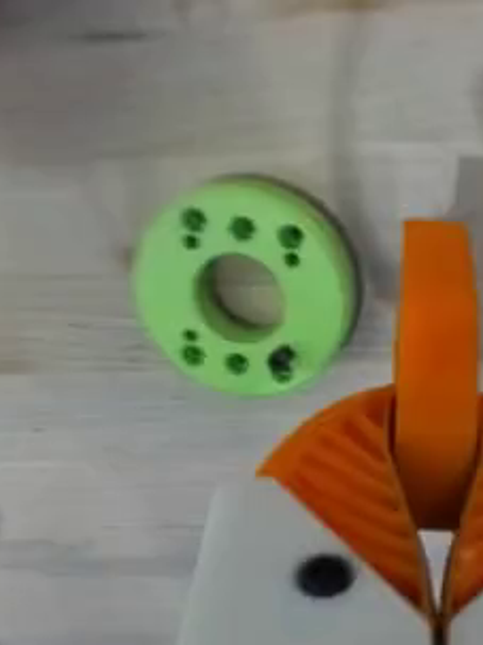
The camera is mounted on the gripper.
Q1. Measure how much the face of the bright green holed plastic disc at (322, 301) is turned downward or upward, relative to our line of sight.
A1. 20 degrees downward

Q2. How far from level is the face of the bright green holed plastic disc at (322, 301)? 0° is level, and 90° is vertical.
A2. 1 degree

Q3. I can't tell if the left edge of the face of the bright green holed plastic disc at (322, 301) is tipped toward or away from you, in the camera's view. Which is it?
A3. Away from me

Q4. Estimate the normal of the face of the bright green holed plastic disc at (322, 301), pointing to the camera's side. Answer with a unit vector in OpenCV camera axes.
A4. (-0.31, 0.35, -0.88)

